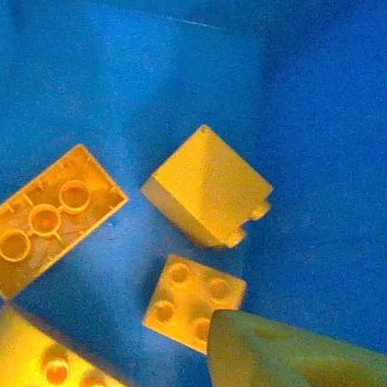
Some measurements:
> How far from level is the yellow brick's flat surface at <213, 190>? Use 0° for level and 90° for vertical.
0 degrees
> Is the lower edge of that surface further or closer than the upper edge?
closer
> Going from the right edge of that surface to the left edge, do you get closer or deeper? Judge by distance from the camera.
closer
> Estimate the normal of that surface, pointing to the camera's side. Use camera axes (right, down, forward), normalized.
[0.27, -0.18, -0.95]
